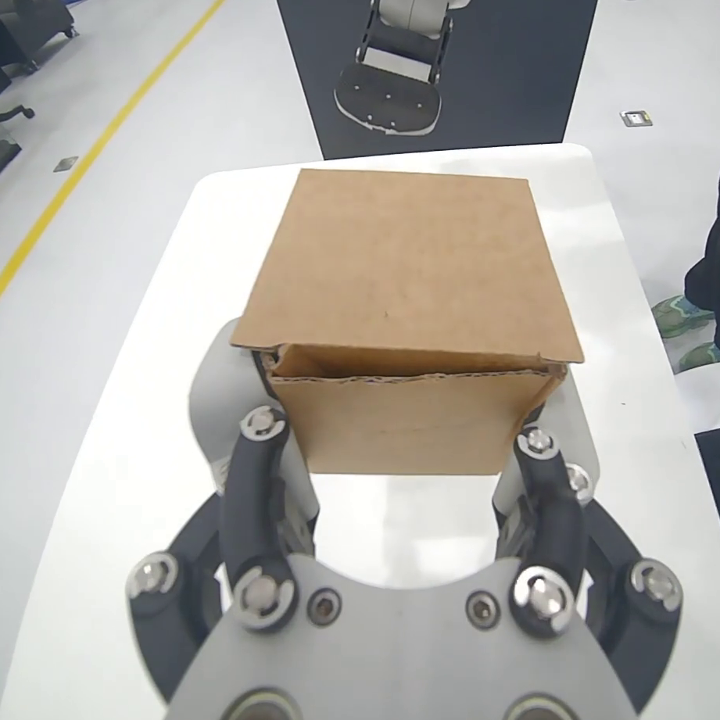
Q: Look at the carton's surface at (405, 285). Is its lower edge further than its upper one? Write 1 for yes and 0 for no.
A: 0
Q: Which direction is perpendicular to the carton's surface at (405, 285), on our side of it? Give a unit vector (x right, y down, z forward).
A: x=-0.08, y=-0.56, z=-0.83
